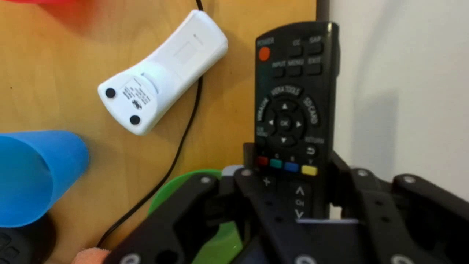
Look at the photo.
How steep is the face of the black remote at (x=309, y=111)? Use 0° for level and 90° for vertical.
41°
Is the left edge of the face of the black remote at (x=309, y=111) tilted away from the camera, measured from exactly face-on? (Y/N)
Y
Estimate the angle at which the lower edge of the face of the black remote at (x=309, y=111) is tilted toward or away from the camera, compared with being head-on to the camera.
away by 1°
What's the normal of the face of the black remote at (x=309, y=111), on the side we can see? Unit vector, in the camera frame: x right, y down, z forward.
(-0.58, 0.08, -0.81)
